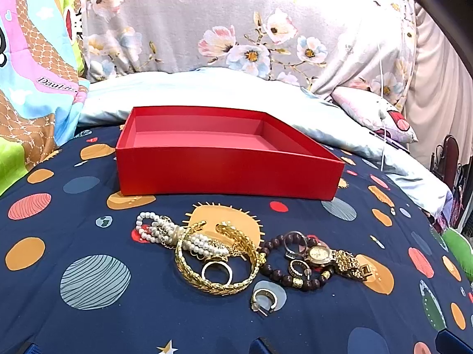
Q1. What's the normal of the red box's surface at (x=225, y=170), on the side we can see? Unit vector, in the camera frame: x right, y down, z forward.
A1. (0.27, 0.47, -0.84)

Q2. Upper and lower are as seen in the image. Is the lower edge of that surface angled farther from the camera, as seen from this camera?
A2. yes

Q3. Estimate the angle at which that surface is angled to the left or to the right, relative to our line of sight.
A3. 15° right

